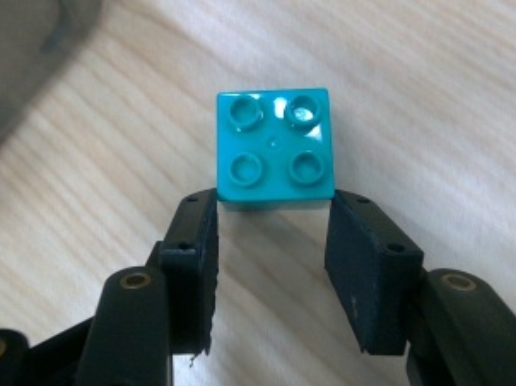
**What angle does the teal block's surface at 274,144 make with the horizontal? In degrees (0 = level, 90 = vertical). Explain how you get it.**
Normal (right, down, forward): (0.00, -0.12, -0.99)
Up: (-0.03, -0.16, -0.99)
Result: 3 degrees

